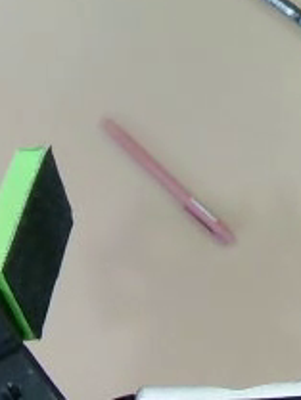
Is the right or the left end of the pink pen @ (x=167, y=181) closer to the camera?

the right end

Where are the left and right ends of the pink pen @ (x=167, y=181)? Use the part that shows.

(x=104, y=120) and (x=233, y=241)

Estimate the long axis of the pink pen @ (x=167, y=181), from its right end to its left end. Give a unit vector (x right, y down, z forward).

[-0.70, -0.69, 0.18]

